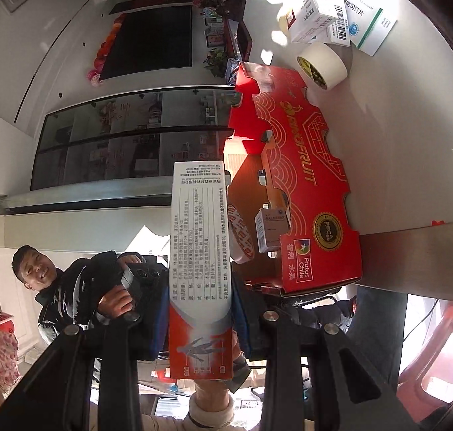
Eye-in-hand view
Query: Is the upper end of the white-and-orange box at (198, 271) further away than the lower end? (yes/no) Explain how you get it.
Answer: Ends: upper (198, 161); lower (199, 380)
Axis, lower to upper (right, down, forward): x=-0.06, y=-0.91, z=0.41
Result: Yes.
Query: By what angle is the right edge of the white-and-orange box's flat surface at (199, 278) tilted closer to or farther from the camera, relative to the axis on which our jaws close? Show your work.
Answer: Normal (right, down, forward): x=0.08, y=-0.41, z=-0.91
Line between the fingertips: x=0.99, y=0.01, z=0.13
Result: Closer to the camera by 2 degrees.
